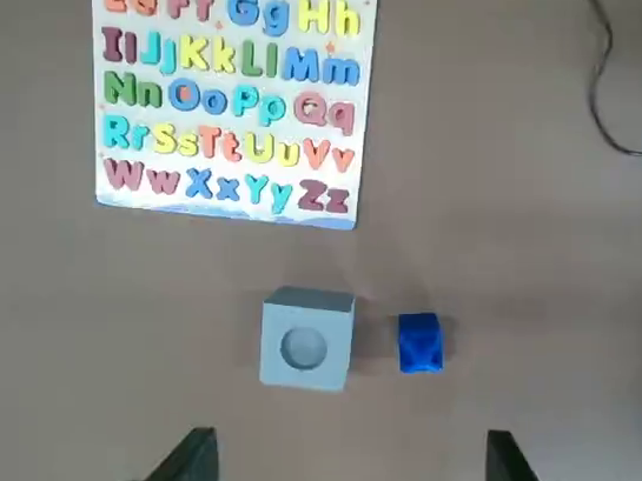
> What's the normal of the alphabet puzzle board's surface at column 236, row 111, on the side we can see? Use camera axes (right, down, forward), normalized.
x=-0.15, y=0.12, z=-0.98
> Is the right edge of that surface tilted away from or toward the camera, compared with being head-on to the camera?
toward
